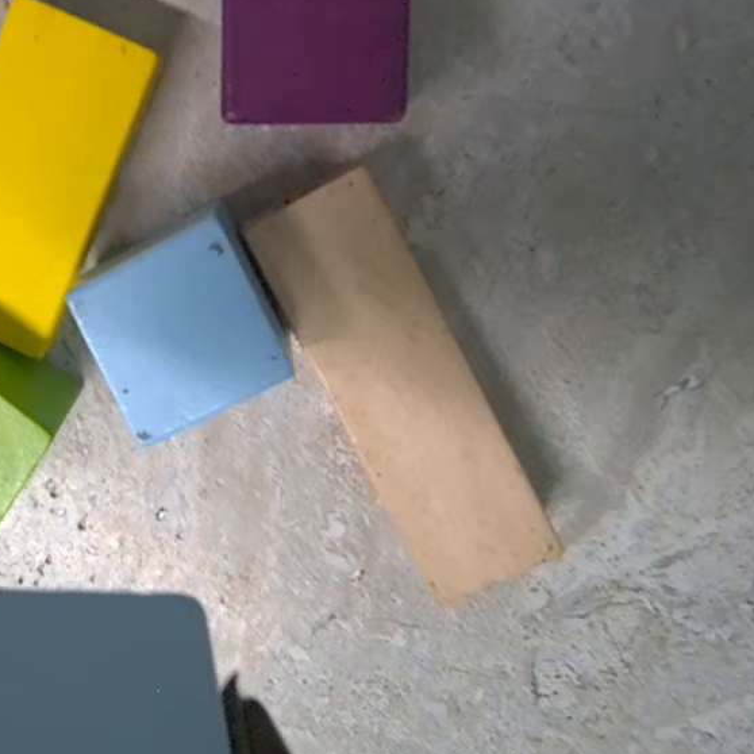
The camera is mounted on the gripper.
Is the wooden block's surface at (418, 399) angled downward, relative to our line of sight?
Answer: Yes.
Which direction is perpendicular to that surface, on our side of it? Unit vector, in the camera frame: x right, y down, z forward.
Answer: [0.12, 0.28, -0.95]
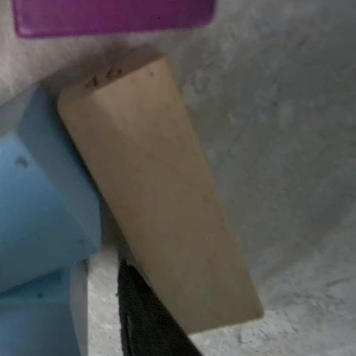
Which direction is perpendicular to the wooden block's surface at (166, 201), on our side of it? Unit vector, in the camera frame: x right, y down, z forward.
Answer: [0.23, 0.56, -0.80]
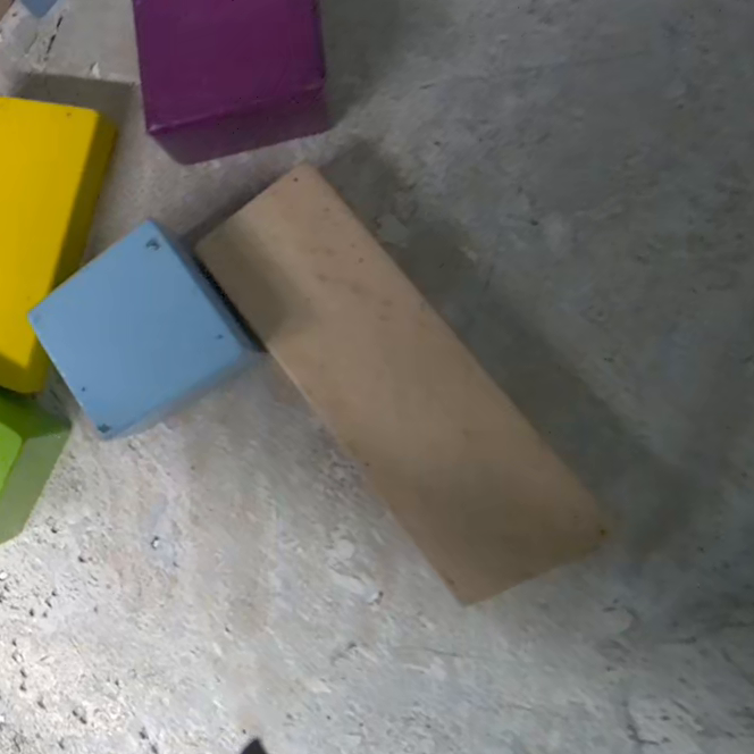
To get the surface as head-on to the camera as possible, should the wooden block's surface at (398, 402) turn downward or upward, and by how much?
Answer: Turn it 3 degrees up.
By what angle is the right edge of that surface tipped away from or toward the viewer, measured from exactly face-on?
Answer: 0 degrees.
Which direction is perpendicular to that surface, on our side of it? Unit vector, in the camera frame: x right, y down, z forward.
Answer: [-0.01, 0.03, -1.00]
